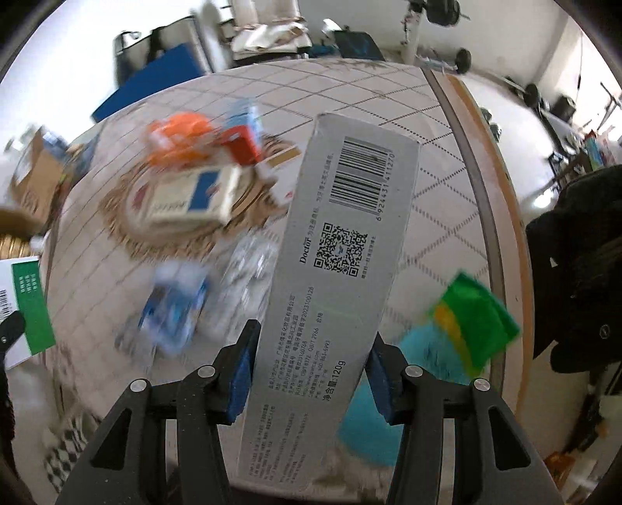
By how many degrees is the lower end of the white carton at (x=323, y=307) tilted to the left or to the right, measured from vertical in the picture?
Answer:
left by 15 deg
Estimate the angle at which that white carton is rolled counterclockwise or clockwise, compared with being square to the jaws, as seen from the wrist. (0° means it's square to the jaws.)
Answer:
CW by 14 deg
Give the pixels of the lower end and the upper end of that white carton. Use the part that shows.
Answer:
(x=268, y=487) and (x=368, y=121)
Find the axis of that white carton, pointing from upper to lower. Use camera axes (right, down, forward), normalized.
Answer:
[-0.24, 0.97, 0.03]
